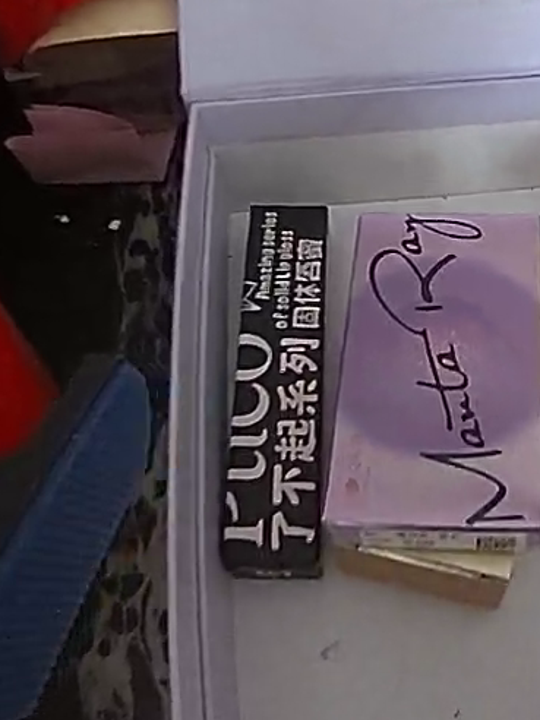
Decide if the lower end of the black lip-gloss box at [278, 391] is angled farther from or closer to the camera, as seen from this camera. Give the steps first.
Ends: lower [274, 579]; upper [286, 203]
Axis, upper to lower (right, down, forward): (-0.05, 0.90, -0.44)
Result: closer
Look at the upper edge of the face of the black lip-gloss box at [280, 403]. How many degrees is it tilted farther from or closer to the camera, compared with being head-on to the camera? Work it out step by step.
Normal (right, down, forward): (-0.14, -0.44, -0.89)
Result: 24° farther
